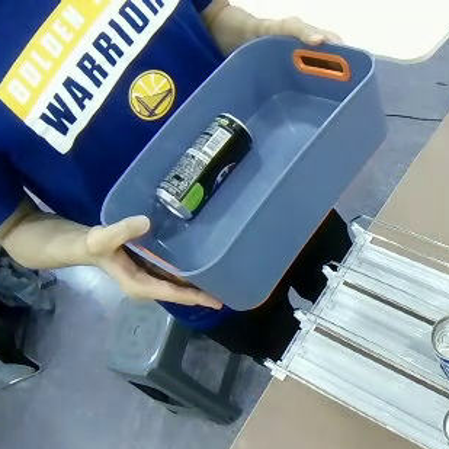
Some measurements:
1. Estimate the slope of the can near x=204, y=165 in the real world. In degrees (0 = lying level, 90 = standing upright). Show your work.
Ends: lower x=168, y=209; upper x=241, y=122
Axis, upper to lower (right, down, forward): [-0.60, 0.77, -0.20]
Up: [-0.51, -0.52, -0.68]
Result: 2°.
